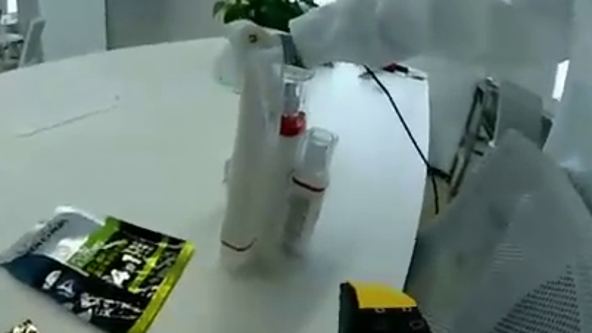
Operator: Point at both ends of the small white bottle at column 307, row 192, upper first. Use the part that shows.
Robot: column 321, row 128 and column 289, row 254
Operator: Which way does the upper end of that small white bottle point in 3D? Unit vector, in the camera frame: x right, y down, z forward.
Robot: (0.19, -0.90, -0.40)
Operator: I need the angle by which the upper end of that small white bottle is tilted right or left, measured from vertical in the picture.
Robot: 14 degrees right.
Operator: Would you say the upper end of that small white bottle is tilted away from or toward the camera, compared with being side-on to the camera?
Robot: Toward the camera.
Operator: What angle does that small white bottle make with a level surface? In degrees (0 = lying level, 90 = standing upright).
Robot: 85 degrees.
